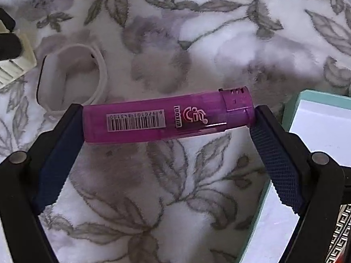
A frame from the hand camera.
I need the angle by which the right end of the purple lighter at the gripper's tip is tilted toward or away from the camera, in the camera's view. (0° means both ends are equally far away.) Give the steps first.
Ends: right (253, 104); left (83, 127)
Axis, left to right (right, down, forward): [0.99, -0.14, -0.01]
Result: 2° toward
